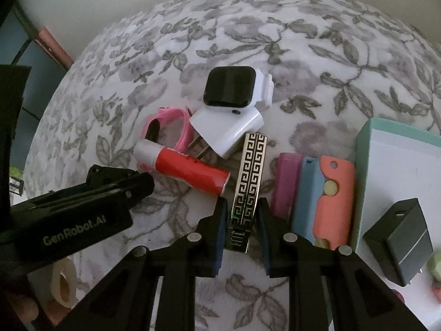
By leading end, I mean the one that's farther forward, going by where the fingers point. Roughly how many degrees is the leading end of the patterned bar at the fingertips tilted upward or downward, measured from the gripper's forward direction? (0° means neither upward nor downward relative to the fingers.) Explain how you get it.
Ends: upper (256, 133); lower (235, 250)
Axis, lower to upper (right, down, forward): (0.19, -0.98, 0.07)
Fingers: (0.10, -0.31, 0.95)
Result: 67 degrees up
